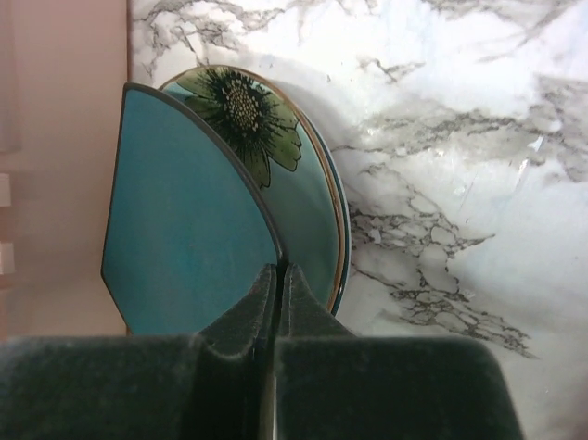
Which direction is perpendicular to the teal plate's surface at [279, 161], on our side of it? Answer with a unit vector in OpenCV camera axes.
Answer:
[-0.59, 0.07, -0.81]
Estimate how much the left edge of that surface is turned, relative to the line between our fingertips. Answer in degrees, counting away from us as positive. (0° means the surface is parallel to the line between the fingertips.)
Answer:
35
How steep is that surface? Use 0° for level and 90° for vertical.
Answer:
2°.
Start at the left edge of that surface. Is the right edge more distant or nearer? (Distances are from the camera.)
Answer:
Nearer.
